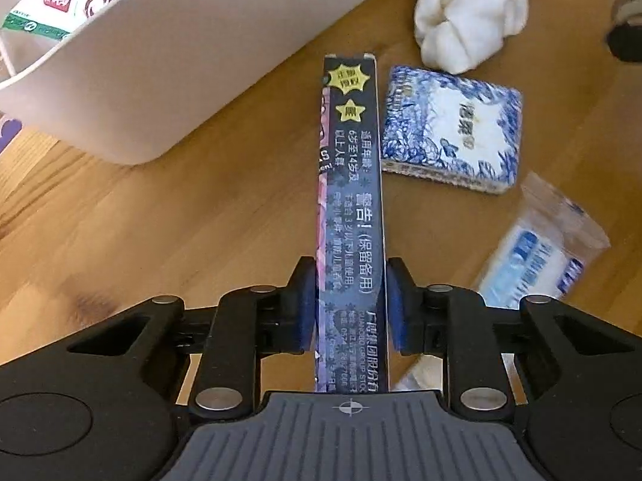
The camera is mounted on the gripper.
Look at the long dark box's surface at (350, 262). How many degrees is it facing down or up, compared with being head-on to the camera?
18° up

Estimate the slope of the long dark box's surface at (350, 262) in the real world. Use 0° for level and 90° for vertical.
15°

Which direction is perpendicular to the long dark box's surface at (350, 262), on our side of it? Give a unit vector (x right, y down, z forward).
x=-0.04, y=-0.35, z=-0.94

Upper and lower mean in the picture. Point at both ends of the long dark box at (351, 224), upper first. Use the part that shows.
(347, 55) and (355, 393)

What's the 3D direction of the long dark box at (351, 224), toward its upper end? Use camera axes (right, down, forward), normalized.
x=0.01, y=-0.94, z=0.35

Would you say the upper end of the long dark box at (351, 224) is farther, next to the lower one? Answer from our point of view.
yes

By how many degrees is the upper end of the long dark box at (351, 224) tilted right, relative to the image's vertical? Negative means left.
-1

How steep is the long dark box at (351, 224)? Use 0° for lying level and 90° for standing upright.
15°

